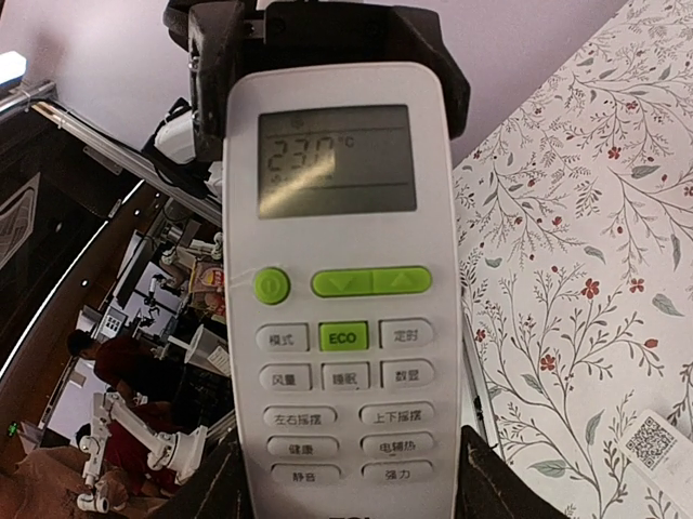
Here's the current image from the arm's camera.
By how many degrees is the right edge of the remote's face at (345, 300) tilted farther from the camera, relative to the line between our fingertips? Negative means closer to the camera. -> -2
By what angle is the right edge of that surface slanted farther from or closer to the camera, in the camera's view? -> closer to the camera by 2°
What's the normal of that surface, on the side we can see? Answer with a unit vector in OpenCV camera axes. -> (-0.04, -0.05, -1.00)
